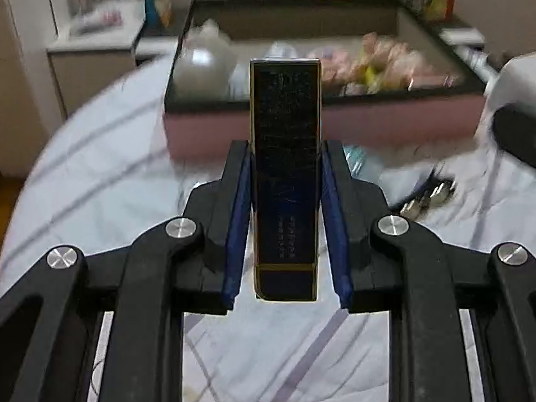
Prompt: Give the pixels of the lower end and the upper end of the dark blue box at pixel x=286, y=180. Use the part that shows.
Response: x=288, y=301 and x=285, y=58

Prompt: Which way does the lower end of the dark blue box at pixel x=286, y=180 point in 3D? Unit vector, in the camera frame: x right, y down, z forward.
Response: [0.02, 0.91, 0.41]

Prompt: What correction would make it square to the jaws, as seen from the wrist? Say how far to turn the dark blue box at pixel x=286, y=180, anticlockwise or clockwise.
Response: turn it clockwise by 1 degree

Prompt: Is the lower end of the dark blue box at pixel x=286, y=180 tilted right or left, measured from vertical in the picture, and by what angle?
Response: right by 1 degree

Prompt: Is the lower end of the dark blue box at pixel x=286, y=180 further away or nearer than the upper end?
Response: further away

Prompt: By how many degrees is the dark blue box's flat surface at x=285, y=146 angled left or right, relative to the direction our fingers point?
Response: left by 2 degrees

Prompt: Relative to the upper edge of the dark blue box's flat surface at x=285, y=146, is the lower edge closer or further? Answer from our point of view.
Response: further

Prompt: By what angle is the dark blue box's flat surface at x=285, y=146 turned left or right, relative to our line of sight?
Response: 0 degrees

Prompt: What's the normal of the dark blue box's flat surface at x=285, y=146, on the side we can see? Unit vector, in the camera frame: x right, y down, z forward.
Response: [-0.05, 0.39, -0.92]

